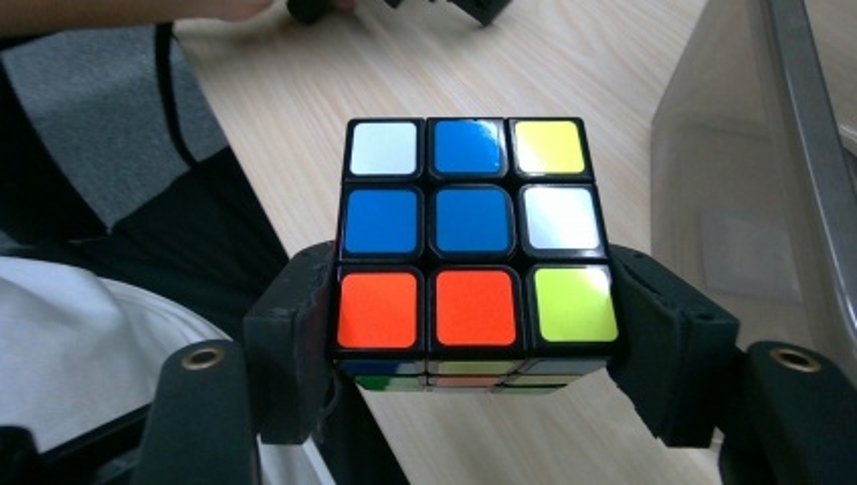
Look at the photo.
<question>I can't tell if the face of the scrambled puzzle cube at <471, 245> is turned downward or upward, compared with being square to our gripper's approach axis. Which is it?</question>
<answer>up</answer>
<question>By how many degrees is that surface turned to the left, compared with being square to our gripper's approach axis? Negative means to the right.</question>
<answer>1</answer>
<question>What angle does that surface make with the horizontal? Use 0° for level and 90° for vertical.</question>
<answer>2 degrees</answer>
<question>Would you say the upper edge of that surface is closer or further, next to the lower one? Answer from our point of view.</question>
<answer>further</answer>
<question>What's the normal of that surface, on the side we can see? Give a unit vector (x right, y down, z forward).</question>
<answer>x=0.00, y=-0.43, z=-0.90</answer>
